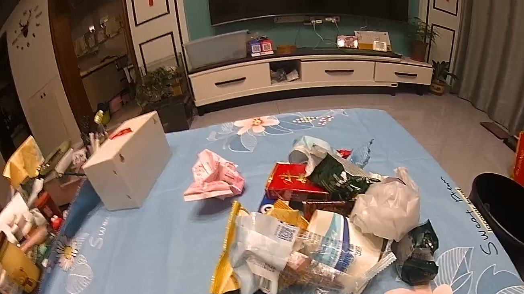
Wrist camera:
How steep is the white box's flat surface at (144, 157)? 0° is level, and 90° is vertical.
88°.

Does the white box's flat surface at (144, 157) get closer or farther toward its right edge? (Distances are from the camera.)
Farther.

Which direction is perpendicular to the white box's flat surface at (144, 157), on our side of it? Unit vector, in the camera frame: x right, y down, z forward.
[0.97, -0.09, -0.21]

